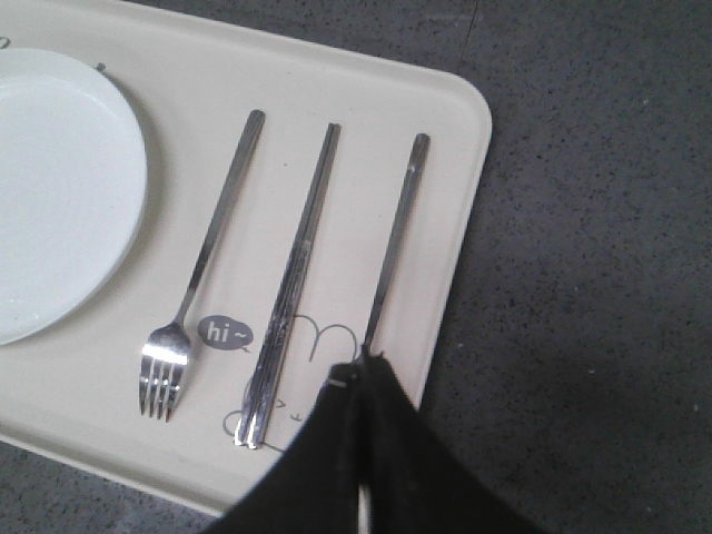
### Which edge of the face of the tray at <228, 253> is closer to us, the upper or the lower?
The lower edge.

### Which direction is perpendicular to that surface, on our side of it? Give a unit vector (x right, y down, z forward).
x=-0.05, y=-0.21, z=-0.98

